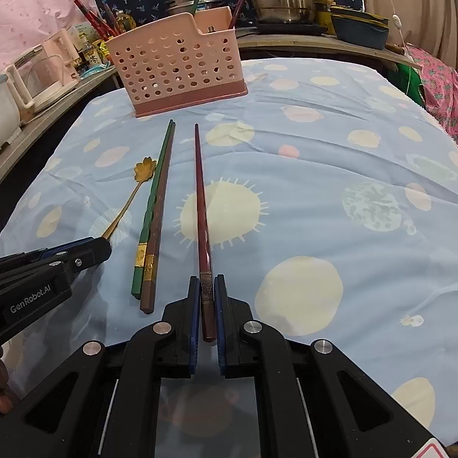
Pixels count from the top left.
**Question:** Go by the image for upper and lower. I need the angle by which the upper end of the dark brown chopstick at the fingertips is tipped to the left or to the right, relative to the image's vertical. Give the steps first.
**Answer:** Ends: upper column 196, row 124; lower column 210, row 342
Result: 4 degrees to the left

